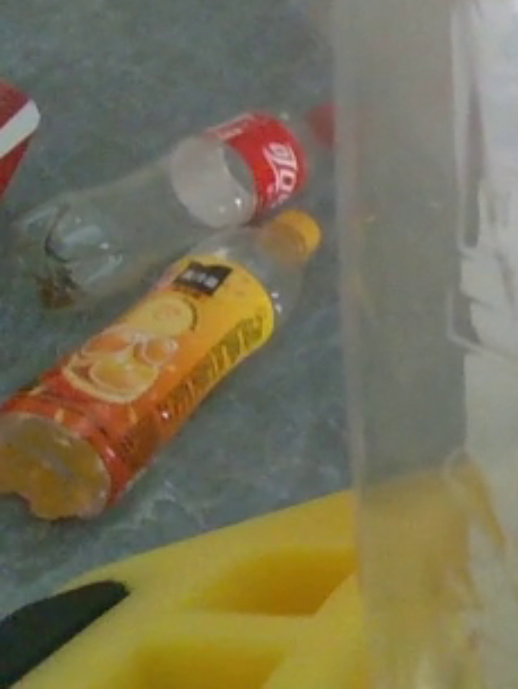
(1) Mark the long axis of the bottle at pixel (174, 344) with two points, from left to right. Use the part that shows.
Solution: (13, 501) and (305, 214)
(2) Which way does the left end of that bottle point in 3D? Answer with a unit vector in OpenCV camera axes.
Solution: x=-0.46, y=0.58, z=-0.67
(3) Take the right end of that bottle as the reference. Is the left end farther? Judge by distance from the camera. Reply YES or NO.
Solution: NO
